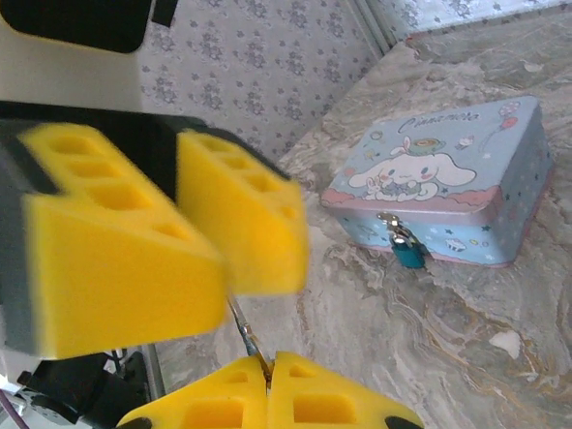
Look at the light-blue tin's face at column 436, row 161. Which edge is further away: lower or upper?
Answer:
upper
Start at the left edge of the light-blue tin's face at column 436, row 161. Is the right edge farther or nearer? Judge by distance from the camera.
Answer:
nearer
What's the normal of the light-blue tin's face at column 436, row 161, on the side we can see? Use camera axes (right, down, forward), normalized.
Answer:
(-0.58, -0.64, -0.50)
